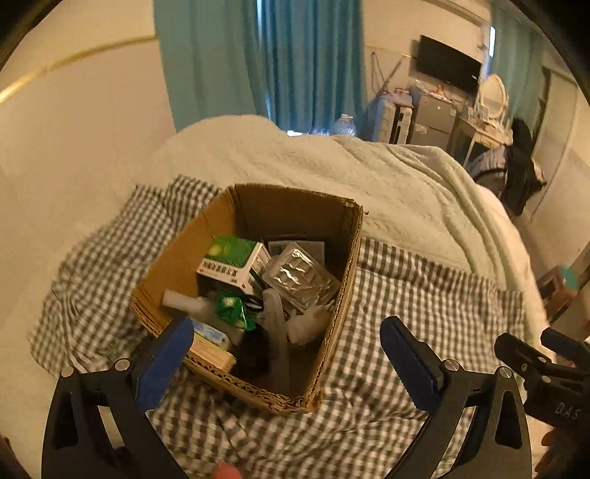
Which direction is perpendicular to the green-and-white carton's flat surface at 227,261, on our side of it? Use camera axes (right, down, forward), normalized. x=-0.21, y=-0.60, z=-0.77
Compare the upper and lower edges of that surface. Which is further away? Upper.
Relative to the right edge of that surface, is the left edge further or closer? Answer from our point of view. Further.
